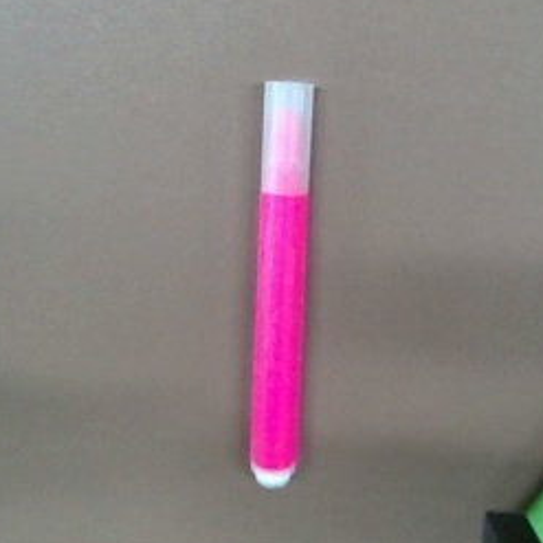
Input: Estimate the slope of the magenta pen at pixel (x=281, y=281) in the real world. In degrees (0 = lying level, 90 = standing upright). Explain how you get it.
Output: Ends: lower (x=272, y=487); upper (x=290, y=81)
Axis, upper to lower (right, down, forward): x=-0.04, y=0.98, z=0.18
Up: x=-0.06, y=0.20, z=-0.98
Result: 1°
